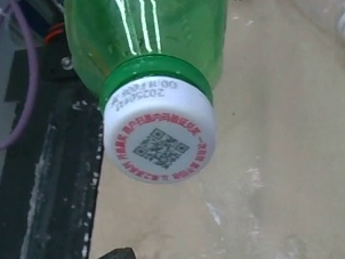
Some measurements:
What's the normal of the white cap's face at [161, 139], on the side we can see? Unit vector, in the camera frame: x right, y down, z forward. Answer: x=0.07, y=0.62, z=-0.78
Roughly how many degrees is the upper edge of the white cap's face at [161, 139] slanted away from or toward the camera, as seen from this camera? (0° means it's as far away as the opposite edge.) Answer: Toward by 40°
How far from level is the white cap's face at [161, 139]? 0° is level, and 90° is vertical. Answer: 71°
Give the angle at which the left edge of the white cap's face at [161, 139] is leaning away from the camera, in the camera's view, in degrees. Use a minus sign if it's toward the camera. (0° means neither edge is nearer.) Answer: -4
